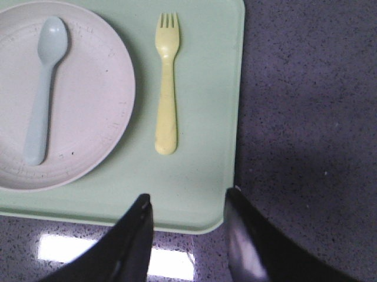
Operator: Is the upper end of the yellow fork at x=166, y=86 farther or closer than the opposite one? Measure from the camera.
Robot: farther
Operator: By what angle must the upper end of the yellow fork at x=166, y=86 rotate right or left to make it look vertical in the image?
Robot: 0 degrees
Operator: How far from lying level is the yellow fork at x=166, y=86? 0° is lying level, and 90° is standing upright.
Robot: 1 degree
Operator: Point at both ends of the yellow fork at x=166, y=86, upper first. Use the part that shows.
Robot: x=167, y=12 and x=166, y=154
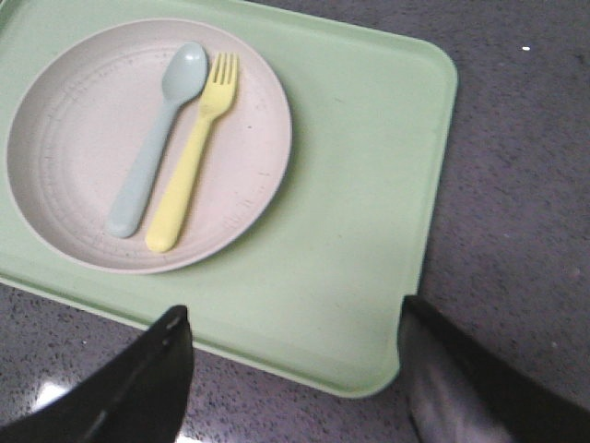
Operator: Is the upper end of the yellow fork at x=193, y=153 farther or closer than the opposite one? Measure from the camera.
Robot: farther
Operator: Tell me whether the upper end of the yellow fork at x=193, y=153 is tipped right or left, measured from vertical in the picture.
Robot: right
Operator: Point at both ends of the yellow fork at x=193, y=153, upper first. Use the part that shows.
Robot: x=233, y=53 and x=154, y=251
